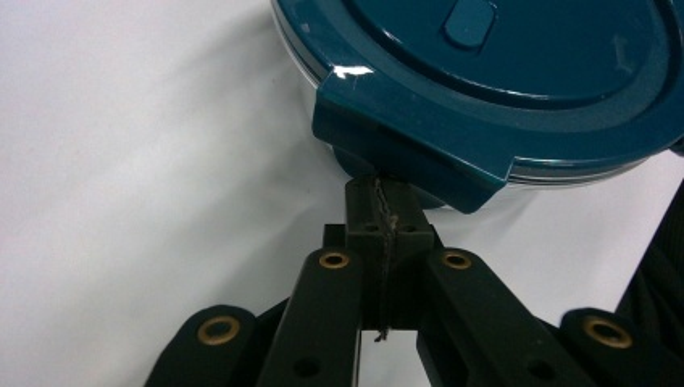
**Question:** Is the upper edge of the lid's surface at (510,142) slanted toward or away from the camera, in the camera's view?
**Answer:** Away from the camera

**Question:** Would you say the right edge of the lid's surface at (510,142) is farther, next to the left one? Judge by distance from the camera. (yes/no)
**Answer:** Yes

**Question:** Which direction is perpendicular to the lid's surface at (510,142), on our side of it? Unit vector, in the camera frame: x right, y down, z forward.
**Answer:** x=0.08, y=-0.33, z=-0.94

